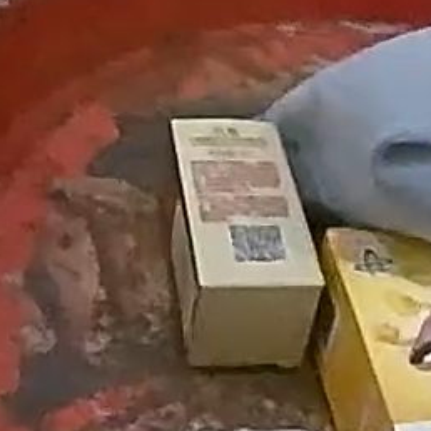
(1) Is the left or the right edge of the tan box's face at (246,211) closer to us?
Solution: Left.
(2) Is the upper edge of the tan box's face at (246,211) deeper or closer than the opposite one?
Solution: Deeper.
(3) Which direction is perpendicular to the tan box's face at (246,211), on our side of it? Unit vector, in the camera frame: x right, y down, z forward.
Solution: (0.11, -0.74, -0.67)
